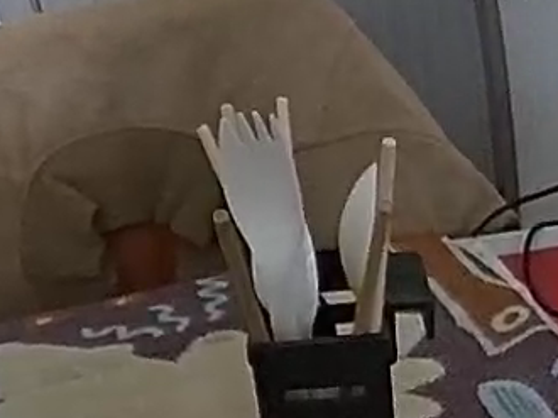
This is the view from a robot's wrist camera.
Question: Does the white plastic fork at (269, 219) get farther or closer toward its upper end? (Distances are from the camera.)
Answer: Closer

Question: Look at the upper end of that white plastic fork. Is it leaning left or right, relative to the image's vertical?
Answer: Left

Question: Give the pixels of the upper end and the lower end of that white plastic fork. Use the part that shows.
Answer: (234, 102) and (301, 338)

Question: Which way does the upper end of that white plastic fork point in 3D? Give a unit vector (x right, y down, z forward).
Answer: [-0.26, -0.95, -0.18]

